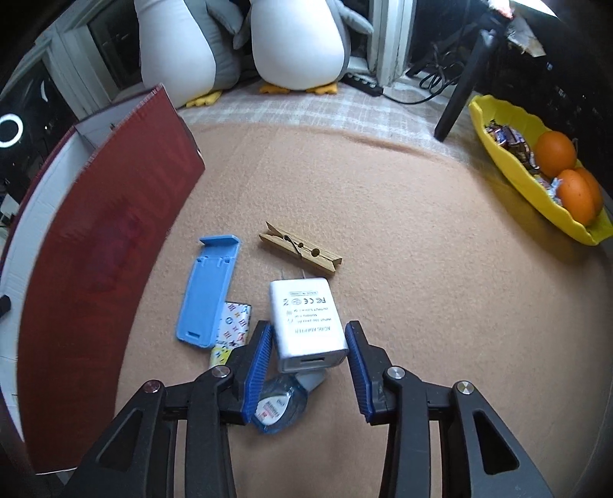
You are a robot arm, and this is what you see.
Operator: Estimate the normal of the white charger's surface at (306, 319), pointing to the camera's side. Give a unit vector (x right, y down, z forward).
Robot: x=0.10, y=-0.70, z=-0.71
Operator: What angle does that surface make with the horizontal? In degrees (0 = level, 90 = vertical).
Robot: 21°
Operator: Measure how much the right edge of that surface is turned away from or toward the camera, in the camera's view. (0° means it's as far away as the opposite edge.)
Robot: away from the camera by 6°
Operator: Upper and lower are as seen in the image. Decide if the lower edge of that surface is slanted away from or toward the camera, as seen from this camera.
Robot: toward the camera
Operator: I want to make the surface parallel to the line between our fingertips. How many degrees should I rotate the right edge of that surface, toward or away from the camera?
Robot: turn it toward the camera by 5°
